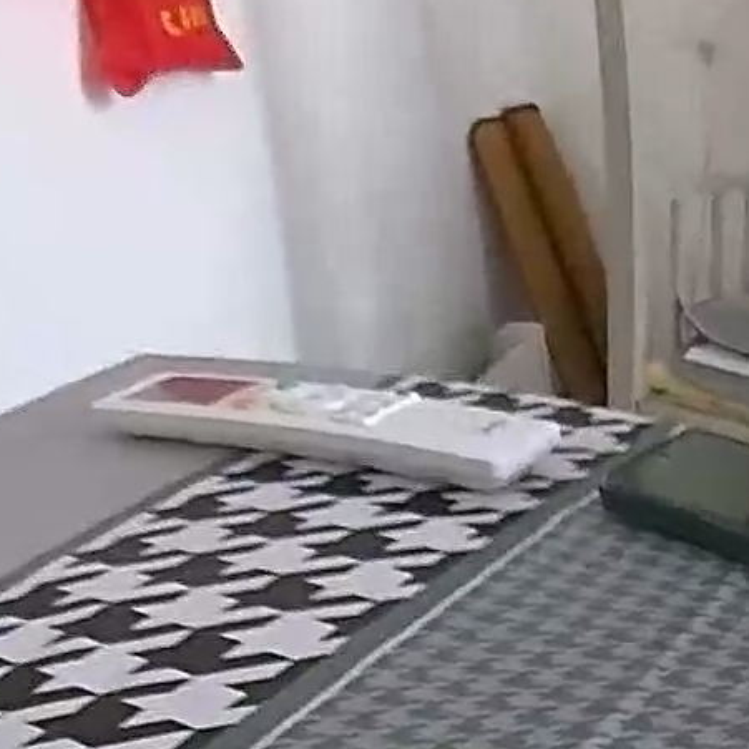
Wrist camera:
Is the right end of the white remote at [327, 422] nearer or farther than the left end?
Nearer.
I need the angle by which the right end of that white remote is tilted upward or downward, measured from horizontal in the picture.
Down by 8°.
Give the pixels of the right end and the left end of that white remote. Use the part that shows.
[556, 465] and [95, 397]
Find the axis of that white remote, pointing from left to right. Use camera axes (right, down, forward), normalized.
(0.82, 0.10, -0.56)
